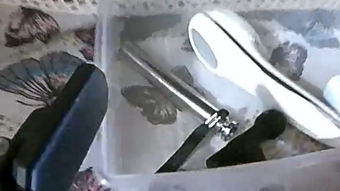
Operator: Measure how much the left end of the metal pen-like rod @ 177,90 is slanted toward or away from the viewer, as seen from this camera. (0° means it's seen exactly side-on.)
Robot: 34° away.
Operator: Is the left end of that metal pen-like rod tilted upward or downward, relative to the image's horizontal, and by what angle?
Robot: 36° up.
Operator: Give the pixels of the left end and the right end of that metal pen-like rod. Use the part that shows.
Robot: 120,47 and 236,130
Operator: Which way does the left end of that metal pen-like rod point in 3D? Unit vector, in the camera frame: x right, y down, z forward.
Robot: x=-0.67, y=-0.50, z=0.55
